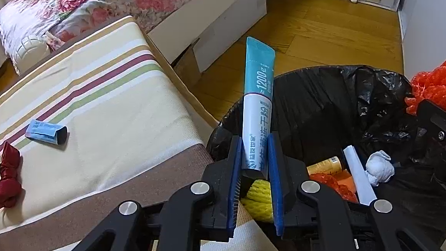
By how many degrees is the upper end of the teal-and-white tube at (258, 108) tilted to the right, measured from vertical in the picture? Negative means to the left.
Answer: 3
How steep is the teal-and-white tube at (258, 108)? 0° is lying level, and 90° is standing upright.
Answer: 4°
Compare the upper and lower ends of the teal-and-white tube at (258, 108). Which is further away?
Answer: The upper end
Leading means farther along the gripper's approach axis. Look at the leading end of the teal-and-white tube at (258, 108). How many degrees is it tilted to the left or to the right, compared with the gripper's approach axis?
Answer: 4° to the right
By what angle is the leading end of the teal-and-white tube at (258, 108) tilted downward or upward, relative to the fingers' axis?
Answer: 36° upward
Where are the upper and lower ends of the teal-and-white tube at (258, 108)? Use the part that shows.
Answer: (261, 37) and (254, 178)
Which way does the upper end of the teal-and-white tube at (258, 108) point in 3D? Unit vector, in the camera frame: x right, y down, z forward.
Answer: (0.13, -0.87, 0.47)
